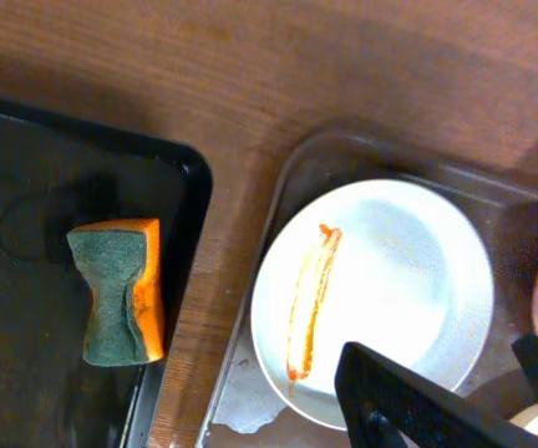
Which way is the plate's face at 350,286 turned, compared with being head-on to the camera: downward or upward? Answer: down
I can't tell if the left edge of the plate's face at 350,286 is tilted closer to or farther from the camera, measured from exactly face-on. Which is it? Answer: closer
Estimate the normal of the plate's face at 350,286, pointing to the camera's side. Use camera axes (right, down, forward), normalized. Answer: [0.39, 0.10, -0.92]
